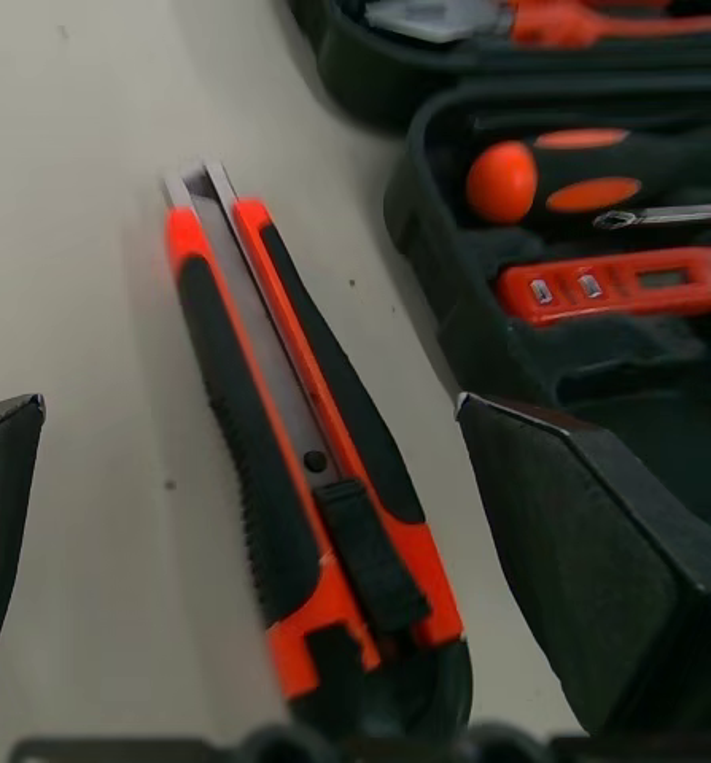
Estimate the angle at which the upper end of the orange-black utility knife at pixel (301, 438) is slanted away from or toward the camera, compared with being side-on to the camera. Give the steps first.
Ends: upper (198, 165); lower (414, 744)
Axis, lower to upper (right, down, forward): x=-0.36, y=-0.83, z=0.43
Result: 28 degrees away from the camera
